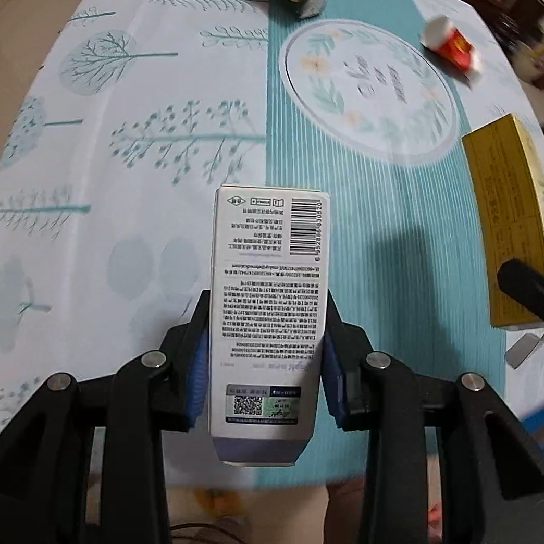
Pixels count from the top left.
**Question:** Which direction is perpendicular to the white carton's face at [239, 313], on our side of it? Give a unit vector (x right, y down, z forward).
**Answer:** (-0.02, 0.06, -1.00)

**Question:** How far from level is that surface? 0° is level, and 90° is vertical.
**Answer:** 16 degrees

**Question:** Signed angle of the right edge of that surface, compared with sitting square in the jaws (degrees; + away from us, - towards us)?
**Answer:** -4

